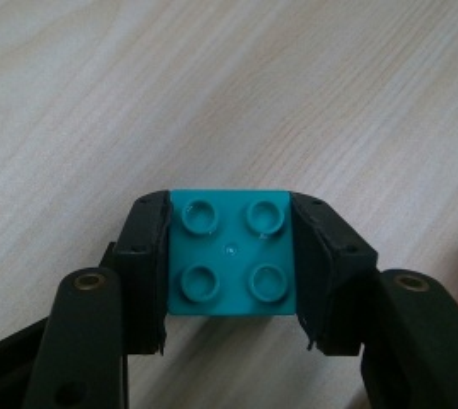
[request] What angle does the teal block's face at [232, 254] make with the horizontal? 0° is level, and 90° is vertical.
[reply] 2°
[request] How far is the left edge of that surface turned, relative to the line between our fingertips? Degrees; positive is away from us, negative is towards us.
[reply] 0
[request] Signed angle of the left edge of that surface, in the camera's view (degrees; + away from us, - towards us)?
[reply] -6
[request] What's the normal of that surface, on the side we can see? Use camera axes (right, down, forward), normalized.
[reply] [0.09, -0.26, -0.96]
